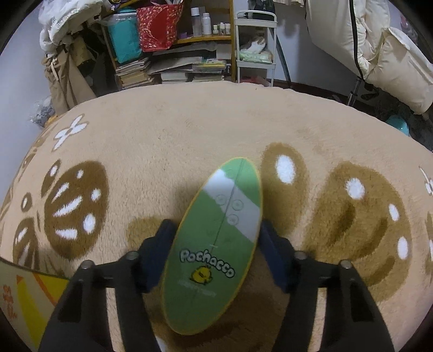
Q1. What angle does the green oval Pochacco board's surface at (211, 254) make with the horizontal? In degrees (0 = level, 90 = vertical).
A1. 5°.

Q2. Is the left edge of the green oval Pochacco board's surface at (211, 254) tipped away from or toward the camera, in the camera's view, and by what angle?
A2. 5° away from the camera.

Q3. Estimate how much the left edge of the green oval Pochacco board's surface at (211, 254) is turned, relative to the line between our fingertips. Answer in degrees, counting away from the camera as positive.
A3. 4

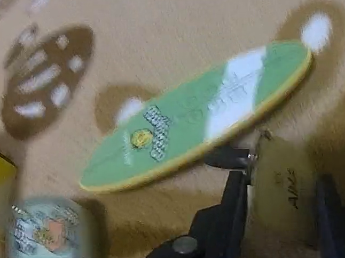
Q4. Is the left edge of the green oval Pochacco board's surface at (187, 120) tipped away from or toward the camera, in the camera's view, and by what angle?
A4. 29° away from the camera.

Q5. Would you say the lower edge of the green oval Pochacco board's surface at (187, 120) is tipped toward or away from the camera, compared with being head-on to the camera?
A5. Toward the camera.

